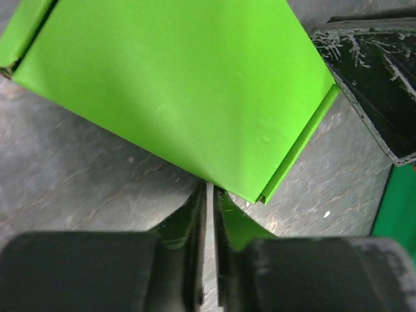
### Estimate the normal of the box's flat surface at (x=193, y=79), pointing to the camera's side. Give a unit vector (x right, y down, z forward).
[0.43, 0.38, -0.82]

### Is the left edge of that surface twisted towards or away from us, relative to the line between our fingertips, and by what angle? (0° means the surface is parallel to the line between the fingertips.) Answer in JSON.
{"direction": "towards", "degrees": 26}

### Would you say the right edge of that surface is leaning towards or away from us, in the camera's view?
away

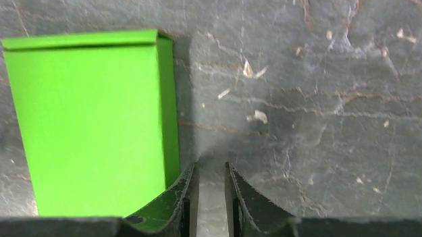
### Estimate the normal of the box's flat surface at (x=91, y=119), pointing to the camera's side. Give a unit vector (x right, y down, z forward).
[-0.17, 0.21, -0.96]

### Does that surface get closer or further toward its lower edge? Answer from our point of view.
further

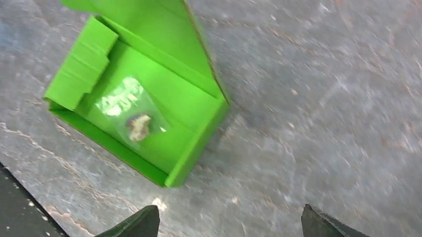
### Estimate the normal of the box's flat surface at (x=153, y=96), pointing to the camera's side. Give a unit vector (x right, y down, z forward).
[-0.22, -0.22, -0.95]

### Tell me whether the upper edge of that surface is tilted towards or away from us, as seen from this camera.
away

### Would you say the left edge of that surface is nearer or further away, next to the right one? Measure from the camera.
further away

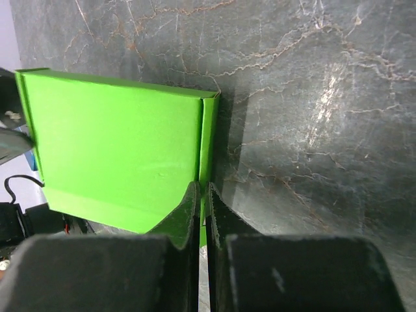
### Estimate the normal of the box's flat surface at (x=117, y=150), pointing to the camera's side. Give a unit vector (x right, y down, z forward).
[-0.30, 0.39, -0.87]

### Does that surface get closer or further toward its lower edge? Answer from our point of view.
further

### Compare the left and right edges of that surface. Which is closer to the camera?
right

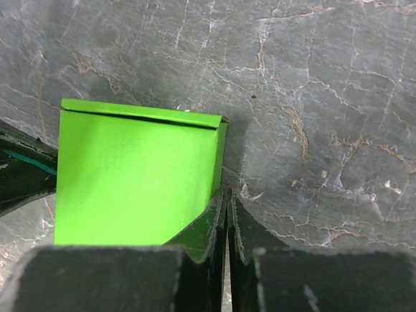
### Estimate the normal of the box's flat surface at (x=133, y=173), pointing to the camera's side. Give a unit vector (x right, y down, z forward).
[-0.23, 0.10, -0.97]

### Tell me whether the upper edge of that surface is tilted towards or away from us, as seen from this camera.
towards

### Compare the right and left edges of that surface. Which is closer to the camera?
right

